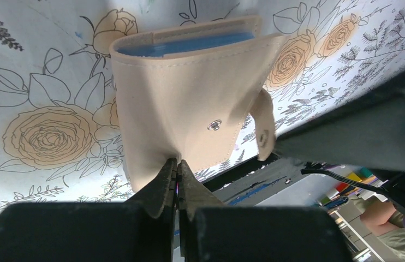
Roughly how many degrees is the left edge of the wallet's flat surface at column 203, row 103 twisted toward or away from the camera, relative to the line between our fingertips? 26 deg toward the camera.
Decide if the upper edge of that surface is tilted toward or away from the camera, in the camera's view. Toward the camera.
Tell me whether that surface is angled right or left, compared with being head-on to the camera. Right.
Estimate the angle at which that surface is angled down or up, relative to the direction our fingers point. 2 deg down.
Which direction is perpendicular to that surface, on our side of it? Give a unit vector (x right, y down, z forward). (0.48, 0.70, -0.52)
